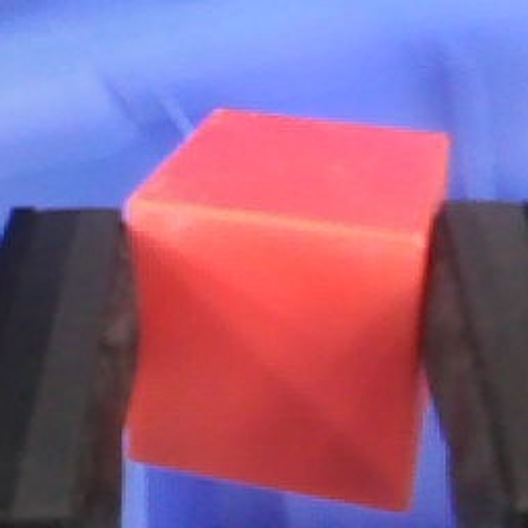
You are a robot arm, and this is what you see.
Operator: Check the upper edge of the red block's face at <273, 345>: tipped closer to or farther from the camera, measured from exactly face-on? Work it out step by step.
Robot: Normal (right, down, forward): x=-0.19, y=0.51, z=-0.84
Result: Closer
